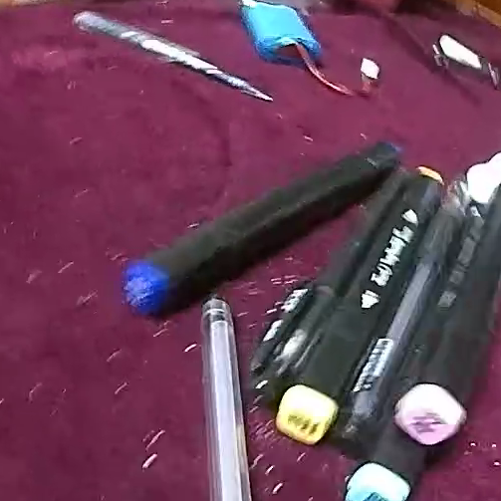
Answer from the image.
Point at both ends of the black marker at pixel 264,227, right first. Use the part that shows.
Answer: 399,153 and 131,307
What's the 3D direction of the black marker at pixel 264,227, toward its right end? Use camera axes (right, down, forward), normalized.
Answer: (0.64, -0.39, 0.66)
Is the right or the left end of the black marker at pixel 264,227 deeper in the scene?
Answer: Right
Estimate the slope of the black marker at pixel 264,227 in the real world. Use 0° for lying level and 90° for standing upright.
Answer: 1°
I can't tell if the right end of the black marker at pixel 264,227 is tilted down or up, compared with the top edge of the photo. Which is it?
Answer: Up
